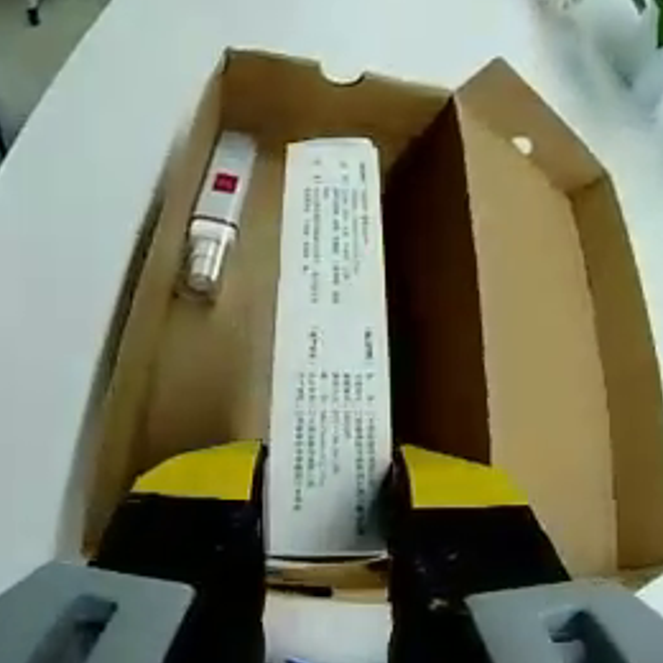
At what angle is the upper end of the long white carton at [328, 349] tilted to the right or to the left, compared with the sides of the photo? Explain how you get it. Ends: upper [334, 137]; lower [323, 559]
Result: 1° to the right
